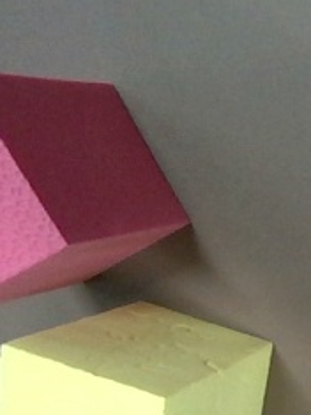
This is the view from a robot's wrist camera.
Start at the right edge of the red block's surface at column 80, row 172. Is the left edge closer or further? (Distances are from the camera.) Closer
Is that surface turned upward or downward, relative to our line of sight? Up
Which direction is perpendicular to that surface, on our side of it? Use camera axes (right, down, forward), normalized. [0.66, -0.43, -0.61]
